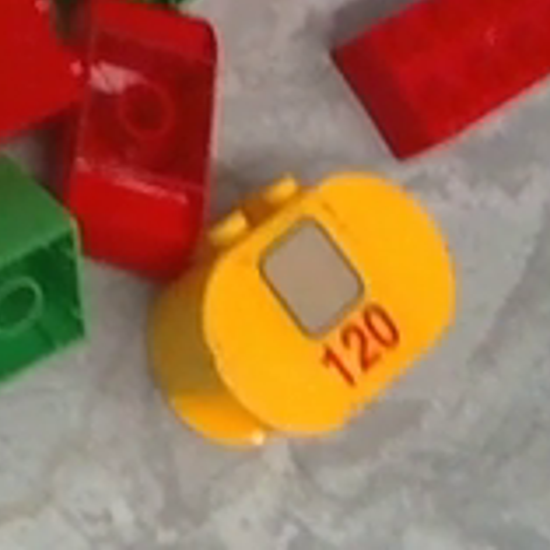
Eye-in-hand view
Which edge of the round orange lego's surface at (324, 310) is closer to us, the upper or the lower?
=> The lower edge.
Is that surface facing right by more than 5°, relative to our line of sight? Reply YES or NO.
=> YES
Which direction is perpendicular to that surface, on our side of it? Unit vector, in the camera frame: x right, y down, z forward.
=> x=0.44, y=-0.16, z=-0.89
